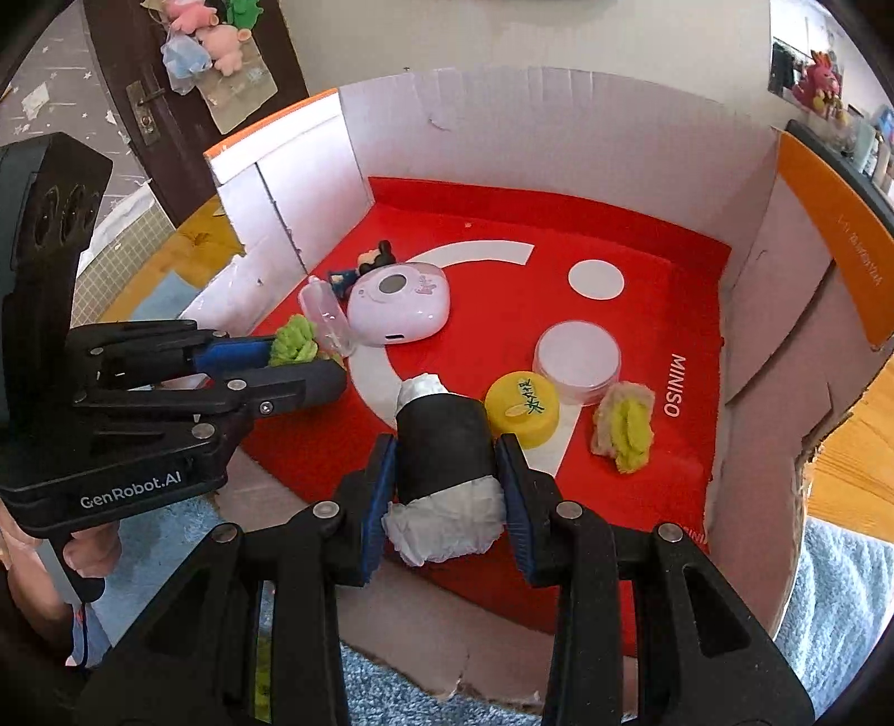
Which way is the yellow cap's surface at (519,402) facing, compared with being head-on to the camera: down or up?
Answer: Up.
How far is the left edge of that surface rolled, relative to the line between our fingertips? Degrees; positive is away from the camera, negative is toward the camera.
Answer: 10
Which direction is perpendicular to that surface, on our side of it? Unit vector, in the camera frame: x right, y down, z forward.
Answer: [-0.16, -0.55, -0.82]
